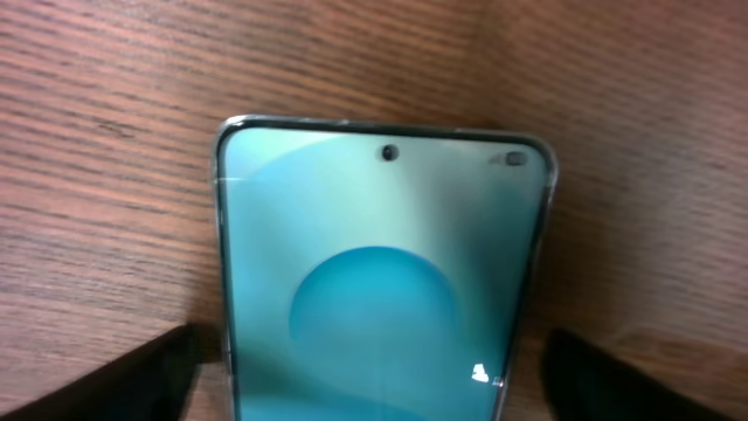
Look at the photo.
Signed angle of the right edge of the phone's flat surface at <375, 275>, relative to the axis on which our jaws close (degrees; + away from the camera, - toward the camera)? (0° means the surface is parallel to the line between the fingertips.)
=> 1
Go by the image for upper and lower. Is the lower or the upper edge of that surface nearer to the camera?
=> Upper.
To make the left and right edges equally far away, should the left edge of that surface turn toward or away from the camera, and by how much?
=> Turn it 2° away from the camera.
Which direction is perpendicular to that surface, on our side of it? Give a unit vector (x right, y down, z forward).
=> [0.02, 0.30, -0.95]
